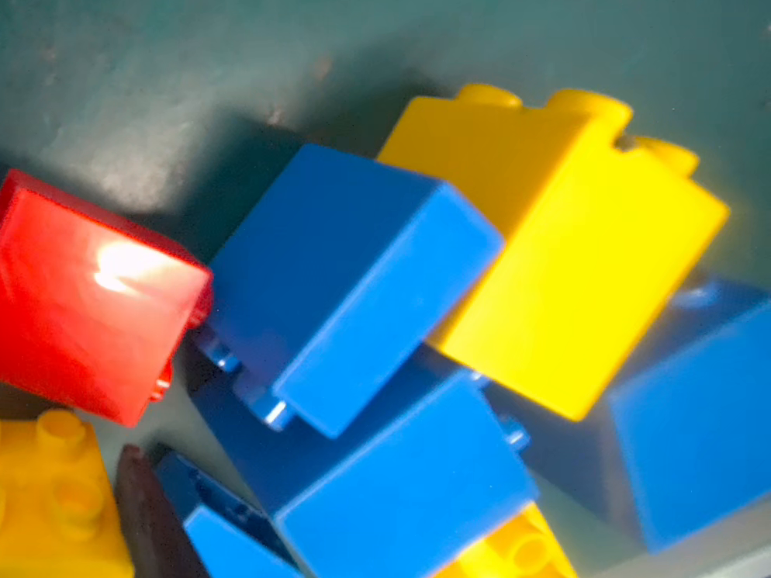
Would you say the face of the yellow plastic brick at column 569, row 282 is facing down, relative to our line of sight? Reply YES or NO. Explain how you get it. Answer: Normal (right, down, forward): x=0.60, y=0.36, z=-0.71
Result: YES
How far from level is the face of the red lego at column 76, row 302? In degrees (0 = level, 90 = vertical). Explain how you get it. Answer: Normal (right, down, forward): x=0.62, y=0.38, z=-0.69
Up: x=0.61, y=0.40, z=-0.68
Result: 2 deg.
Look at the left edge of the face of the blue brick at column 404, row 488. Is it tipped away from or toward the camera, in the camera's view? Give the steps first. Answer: Normal (right, down, forward): x=0.59, y=0.43, z=-0.68
Result: Toward.
